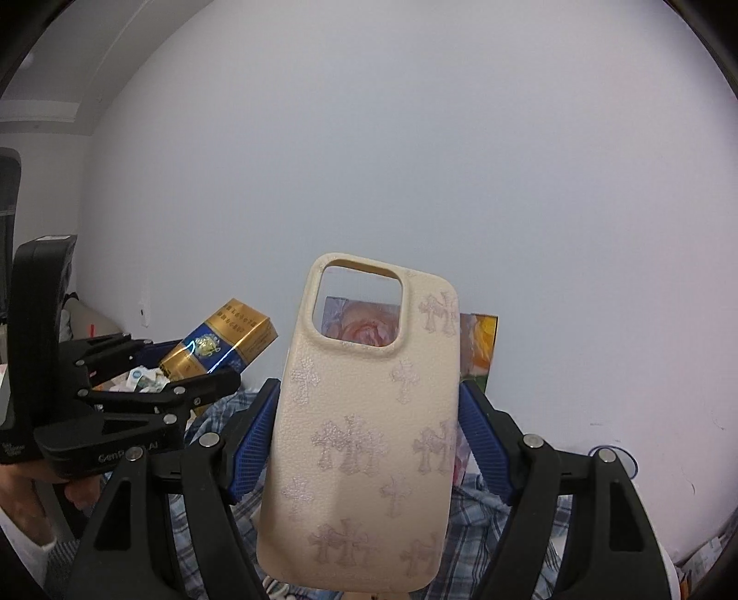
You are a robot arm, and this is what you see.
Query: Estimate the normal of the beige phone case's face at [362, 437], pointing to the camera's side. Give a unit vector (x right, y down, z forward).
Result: (0.16, -0.51, -0.85)
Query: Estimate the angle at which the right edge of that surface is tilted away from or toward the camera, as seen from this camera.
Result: away from the camera by 8°
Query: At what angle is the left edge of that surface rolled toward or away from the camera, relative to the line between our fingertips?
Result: toward the camera by 9°
